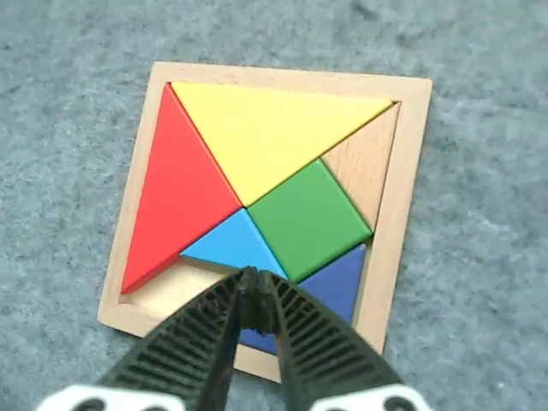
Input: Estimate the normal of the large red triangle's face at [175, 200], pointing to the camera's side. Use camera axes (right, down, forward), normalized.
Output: (-0.34, -0.11, -0.93)
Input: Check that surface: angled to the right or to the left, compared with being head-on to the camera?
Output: Left.
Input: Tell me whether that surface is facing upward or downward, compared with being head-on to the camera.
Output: Up.
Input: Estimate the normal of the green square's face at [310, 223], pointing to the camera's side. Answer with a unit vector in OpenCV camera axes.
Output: (-0.33, -0.11, -0.94)
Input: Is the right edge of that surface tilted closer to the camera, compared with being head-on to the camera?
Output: Yep.
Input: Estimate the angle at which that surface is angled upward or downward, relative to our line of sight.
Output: 4 degrees up.
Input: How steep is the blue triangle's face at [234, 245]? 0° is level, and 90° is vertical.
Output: 2 degrees.
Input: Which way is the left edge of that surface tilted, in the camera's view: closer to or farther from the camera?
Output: Farther.
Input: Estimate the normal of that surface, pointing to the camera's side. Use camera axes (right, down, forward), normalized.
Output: (-0.33, -0.08, -0.94)
